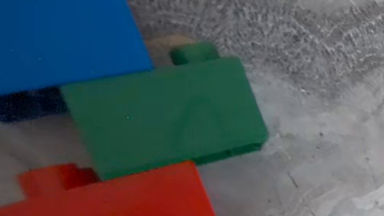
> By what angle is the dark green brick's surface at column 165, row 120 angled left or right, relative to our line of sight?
4 degrees left
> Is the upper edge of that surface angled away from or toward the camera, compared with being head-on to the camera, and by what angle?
6 degrees away from the camera
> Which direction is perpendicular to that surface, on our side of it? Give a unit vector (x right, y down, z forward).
x=-0.04, y=-0.12, z=-0.99
